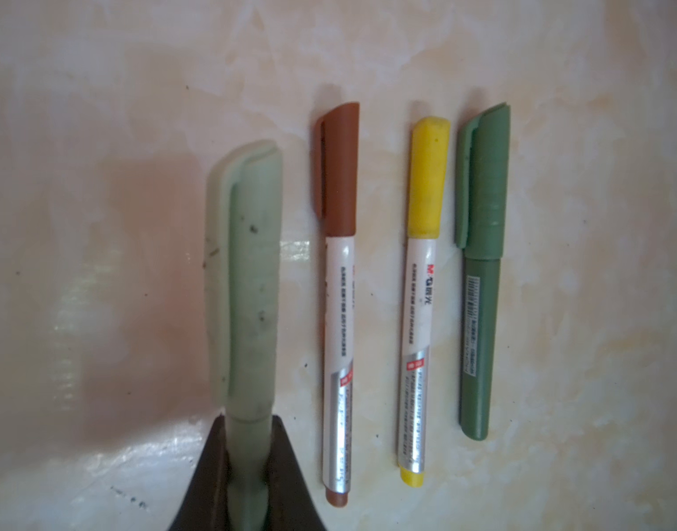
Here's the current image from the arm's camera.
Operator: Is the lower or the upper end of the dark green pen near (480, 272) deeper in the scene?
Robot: Lower.
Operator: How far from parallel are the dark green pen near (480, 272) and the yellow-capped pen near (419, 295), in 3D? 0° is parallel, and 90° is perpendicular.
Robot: 5°.
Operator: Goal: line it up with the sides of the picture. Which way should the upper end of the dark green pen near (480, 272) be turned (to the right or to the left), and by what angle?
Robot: Turn it 2° left.
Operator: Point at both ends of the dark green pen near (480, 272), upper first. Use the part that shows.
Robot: (485, 107) and (474, 439)
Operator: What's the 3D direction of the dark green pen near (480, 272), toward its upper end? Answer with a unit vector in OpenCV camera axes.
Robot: (-0.04, -0.98, -0.20)
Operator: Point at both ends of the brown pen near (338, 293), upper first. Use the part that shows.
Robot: (337, 104) and (338, 507)
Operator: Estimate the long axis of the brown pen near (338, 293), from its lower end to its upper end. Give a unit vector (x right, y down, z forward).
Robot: (0.00, -0.99, -0.15)
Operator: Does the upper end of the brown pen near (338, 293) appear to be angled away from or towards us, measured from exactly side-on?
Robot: Towards.
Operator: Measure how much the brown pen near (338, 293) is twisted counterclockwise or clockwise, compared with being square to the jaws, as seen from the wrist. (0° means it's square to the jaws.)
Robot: 2° CCW.
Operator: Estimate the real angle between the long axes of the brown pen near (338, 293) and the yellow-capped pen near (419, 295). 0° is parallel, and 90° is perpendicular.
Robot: 2°.
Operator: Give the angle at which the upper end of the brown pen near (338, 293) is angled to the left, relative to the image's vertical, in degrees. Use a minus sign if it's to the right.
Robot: 0
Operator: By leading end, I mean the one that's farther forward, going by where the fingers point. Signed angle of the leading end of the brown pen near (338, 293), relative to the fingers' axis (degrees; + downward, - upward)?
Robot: -70
